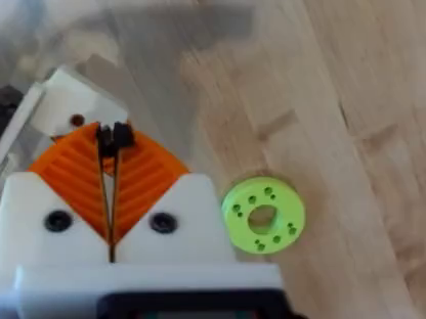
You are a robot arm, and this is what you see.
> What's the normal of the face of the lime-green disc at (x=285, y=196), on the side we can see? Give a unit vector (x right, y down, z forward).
[0.25, 0.26, -0.93]
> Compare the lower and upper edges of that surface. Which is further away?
Lower.
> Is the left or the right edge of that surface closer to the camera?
Left.
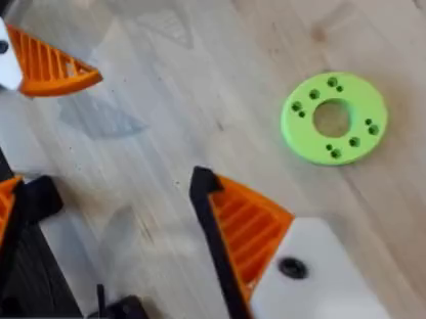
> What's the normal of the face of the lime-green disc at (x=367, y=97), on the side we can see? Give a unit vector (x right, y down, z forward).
[0.08, -0.16, -0.98]
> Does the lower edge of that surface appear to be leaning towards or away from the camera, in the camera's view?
Towards.
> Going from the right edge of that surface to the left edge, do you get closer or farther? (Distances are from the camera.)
Closer.
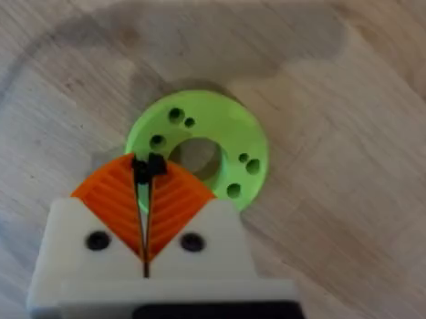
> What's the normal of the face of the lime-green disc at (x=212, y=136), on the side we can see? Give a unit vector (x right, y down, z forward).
[0.28, 0.29, -0.92]
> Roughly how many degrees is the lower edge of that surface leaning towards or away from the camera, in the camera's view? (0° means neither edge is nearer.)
14 deg away.
